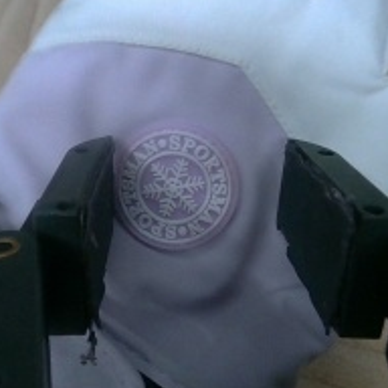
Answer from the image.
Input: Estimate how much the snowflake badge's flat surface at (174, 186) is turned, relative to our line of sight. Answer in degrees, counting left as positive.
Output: -4
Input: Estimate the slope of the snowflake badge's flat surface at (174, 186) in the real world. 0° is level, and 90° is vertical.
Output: 20 deg
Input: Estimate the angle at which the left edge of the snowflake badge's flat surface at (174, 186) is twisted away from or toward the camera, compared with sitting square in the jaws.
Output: 1 deg toward the camera
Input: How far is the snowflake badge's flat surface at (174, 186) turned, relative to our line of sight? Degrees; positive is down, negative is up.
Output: -1
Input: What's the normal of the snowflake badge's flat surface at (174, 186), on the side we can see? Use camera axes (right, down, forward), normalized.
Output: [0.12, -0.01, -0.99]
